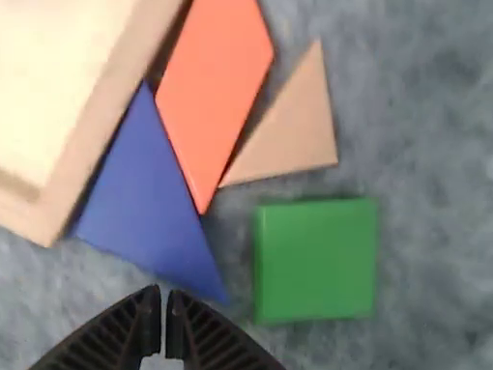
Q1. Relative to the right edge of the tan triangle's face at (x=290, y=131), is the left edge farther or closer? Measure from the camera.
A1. Closer.

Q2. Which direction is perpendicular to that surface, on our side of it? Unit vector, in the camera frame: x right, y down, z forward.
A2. x=0.14, y=0.06, z=-0.99

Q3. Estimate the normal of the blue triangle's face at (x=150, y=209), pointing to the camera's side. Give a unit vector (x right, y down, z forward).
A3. x=0.15, y=0.05, z=-0.99

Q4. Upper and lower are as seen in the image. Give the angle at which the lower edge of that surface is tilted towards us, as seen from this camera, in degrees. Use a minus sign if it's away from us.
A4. -6

